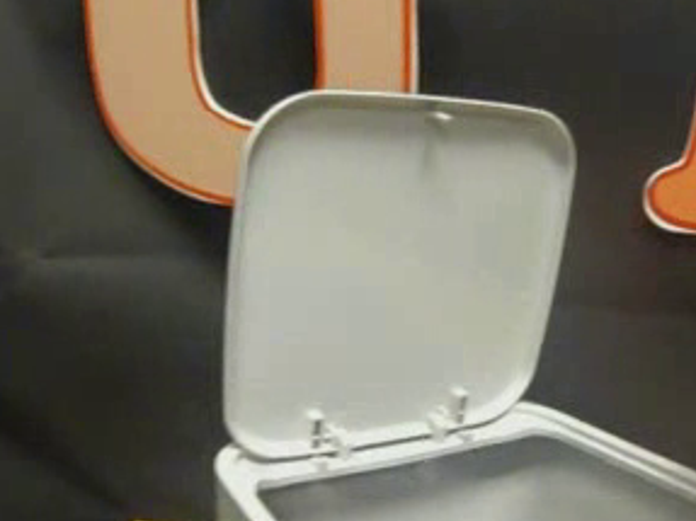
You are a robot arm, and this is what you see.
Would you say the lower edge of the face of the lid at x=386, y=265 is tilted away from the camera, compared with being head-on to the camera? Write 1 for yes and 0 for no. 1
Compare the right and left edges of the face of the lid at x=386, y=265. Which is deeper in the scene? right
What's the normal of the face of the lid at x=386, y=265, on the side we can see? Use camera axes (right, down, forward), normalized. x=0.51, y=0.28, z=-0.82
